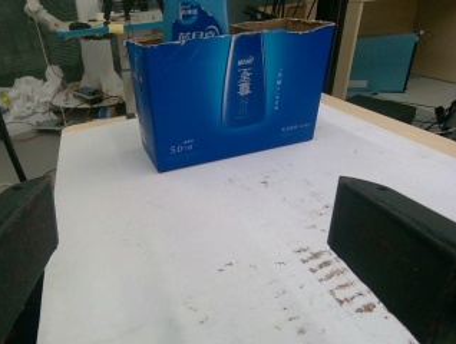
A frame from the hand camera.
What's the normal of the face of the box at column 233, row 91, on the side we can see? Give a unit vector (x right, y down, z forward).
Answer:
[0.41, 0.49, -0.77]
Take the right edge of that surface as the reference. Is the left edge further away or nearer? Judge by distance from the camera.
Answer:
Nearer
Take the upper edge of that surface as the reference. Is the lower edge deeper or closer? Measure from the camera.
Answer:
Deeper
